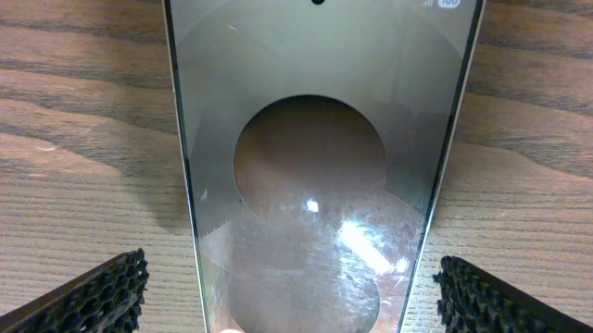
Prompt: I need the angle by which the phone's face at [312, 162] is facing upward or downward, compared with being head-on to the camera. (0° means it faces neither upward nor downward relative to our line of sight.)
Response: Down by 19 degrees

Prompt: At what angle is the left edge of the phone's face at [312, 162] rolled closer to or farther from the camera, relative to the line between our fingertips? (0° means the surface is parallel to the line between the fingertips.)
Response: Farther by 1 degree

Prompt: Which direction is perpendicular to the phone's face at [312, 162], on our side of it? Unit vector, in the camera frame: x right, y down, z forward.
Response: x=-0.02, y=0.34, z=-0.94

